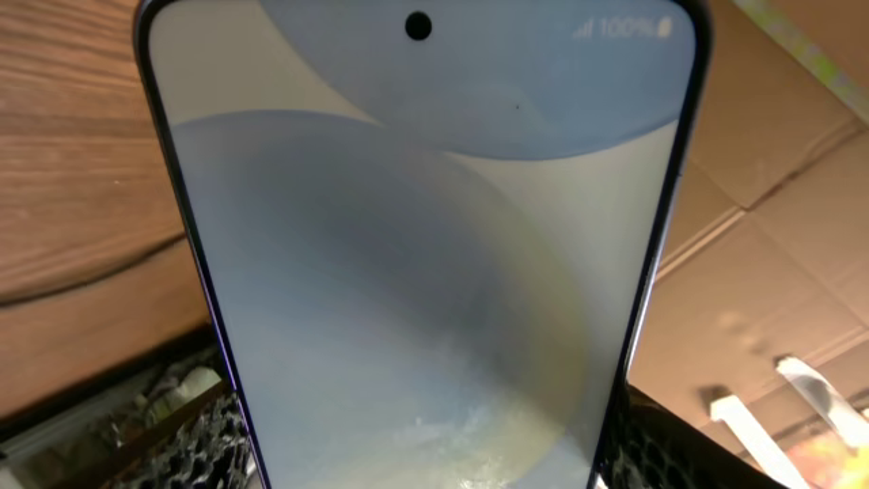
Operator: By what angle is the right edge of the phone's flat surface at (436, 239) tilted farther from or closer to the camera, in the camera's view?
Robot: Closer by 3°.
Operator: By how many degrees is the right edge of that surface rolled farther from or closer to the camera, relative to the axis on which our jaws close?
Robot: Closer by 2°.
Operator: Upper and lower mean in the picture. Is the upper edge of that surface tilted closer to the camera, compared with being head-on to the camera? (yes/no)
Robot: Yes.
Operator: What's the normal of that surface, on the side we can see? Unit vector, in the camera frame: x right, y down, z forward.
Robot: x=-0.05, y=0.43, z=-0.90
